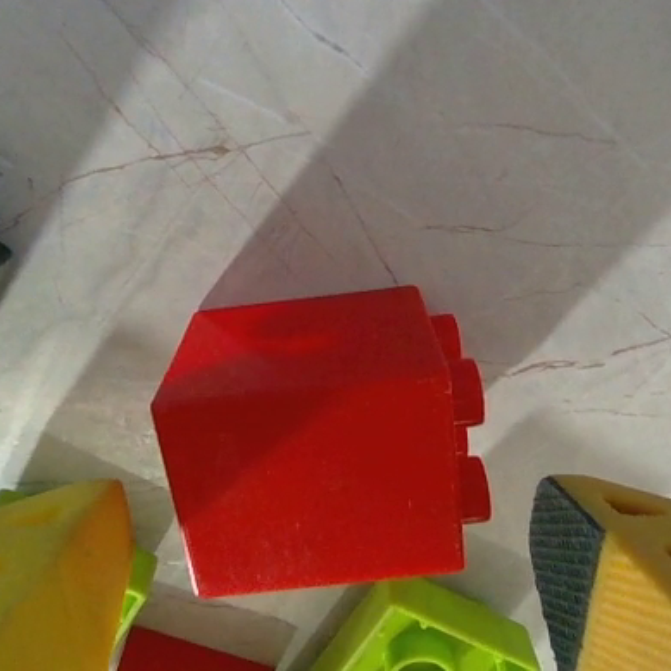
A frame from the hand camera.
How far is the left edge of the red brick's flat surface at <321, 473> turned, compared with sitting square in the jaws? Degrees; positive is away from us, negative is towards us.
1

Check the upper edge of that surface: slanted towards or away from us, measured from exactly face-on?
Towards.

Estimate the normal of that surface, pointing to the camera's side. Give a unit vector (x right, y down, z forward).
x=0.00, y=0.39, z=-0.92

